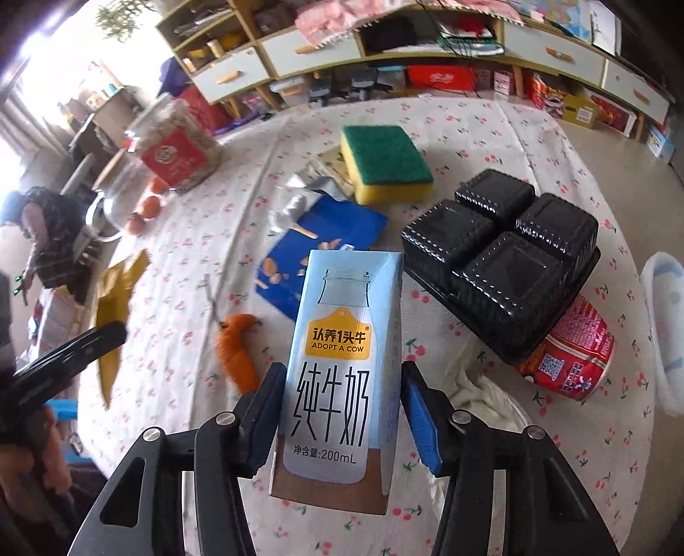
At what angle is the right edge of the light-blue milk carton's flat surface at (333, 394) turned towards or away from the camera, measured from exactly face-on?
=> towards by 8 degrees
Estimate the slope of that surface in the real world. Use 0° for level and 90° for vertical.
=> 10 degrees
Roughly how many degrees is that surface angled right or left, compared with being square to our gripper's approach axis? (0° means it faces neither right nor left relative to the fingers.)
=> left by 8 degrees
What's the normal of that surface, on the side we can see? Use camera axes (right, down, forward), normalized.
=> [-0.11, -0.51, -0.85]
